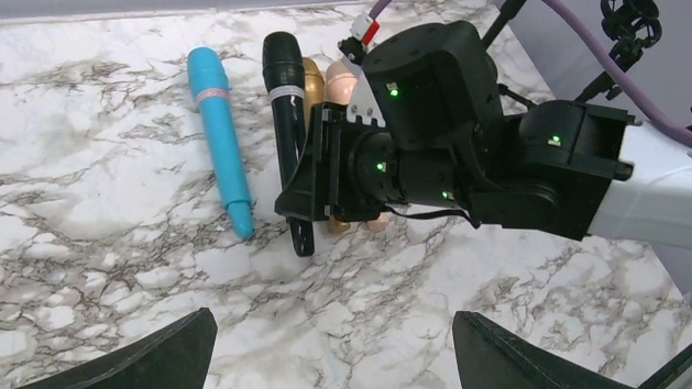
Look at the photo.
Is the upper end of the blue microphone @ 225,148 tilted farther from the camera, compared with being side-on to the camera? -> Yes
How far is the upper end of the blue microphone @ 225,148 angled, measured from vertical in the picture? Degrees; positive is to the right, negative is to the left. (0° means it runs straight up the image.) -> -13
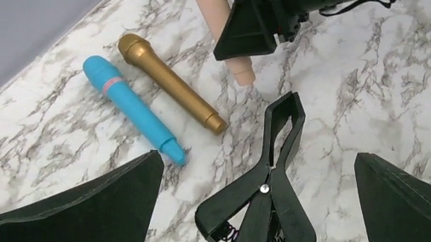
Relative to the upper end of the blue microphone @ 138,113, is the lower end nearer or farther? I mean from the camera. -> Nearer
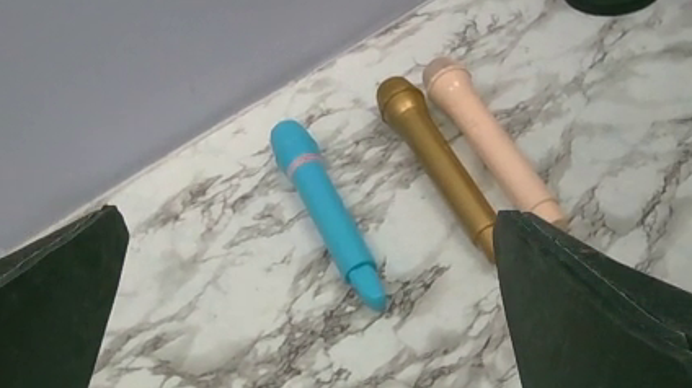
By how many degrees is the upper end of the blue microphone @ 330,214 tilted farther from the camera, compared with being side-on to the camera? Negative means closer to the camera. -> 38
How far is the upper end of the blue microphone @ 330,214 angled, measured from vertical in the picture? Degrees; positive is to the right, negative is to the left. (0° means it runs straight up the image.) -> -28
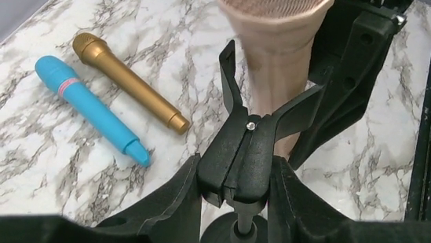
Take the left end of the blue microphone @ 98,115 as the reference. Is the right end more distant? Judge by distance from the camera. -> No
